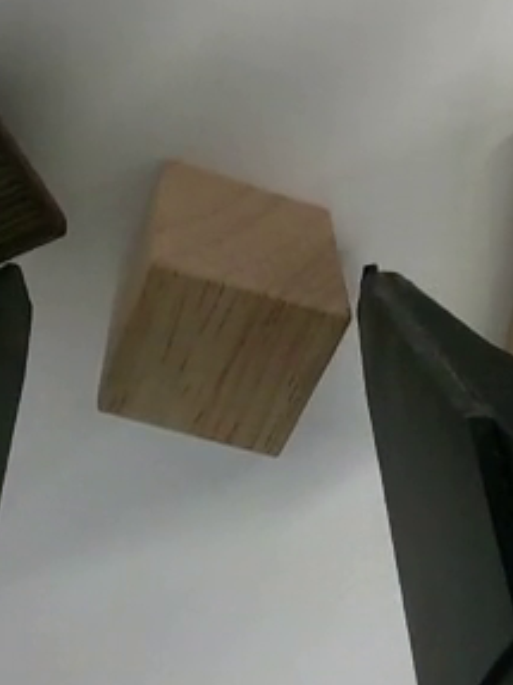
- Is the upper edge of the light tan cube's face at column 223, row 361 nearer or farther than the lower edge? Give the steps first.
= Normal (right, down, forward): [0.03, 0.60, -0.80]
Result: Nearer
